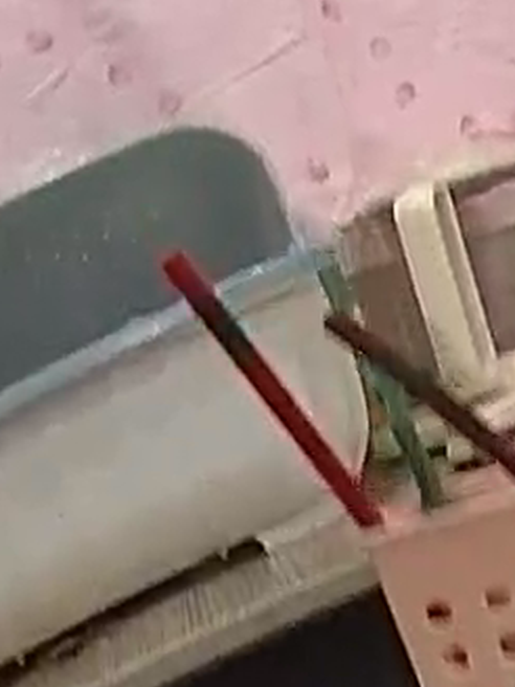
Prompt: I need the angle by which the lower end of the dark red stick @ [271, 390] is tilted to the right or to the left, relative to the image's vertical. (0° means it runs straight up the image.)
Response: 38 deg right.

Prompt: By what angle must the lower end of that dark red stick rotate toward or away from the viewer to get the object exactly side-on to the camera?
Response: Turn it 4 deg toward the viewer.

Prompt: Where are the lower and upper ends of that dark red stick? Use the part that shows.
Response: [378, 529] and [166, 254]

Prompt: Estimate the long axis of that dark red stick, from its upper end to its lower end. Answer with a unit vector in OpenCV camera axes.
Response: [0.60, 0.80, 0.03]

